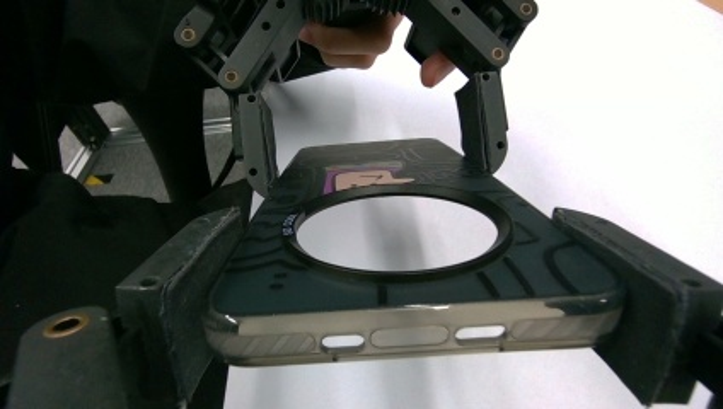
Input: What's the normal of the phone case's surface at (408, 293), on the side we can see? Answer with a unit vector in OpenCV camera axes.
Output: x=-0.03, y=-0.91, z=-0.41
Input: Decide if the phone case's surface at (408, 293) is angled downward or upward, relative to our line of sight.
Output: Up
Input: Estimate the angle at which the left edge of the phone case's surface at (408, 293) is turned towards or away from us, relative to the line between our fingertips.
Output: 2 deg away
